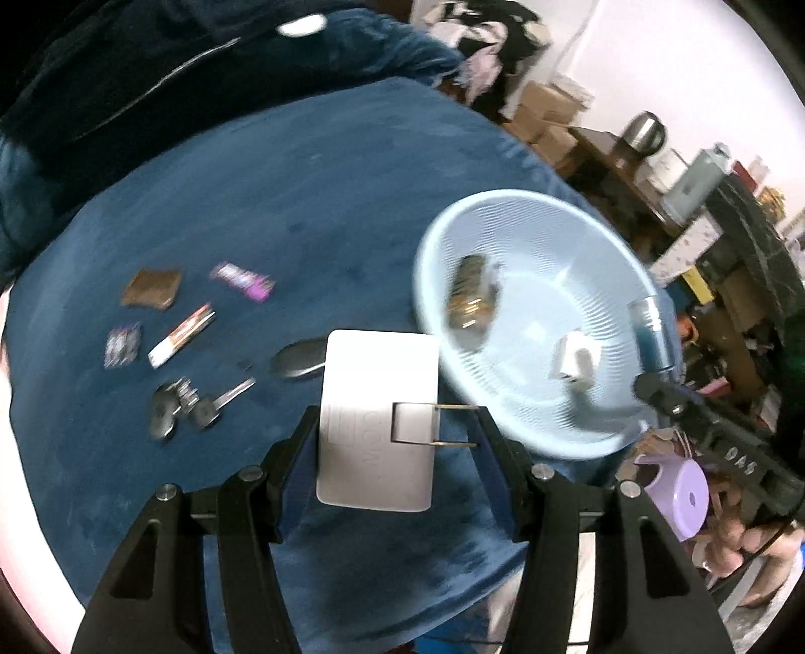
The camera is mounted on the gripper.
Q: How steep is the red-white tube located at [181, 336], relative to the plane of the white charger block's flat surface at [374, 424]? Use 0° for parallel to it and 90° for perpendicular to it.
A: 12°
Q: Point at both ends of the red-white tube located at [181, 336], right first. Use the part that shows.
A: [212, 308] and [150, 364]
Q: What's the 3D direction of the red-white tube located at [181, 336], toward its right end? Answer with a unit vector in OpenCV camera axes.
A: (0.67, -0.61, 0.41)
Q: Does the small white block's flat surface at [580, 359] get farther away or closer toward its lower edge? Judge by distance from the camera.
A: Closer
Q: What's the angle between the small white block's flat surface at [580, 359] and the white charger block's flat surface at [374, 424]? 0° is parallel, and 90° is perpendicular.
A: 8°
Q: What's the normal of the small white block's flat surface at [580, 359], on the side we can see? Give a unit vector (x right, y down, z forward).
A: (0.04, -0.40, -0.92)
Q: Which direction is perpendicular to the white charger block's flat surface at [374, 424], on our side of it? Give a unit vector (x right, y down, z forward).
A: (0.02, -0.28, -0.96)
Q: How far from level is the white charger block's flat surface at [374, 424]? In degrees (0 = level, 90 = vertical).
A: 12°
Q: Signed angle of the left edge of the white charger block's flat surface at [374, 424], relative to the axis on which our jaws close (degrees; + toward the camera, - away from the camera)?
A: 0
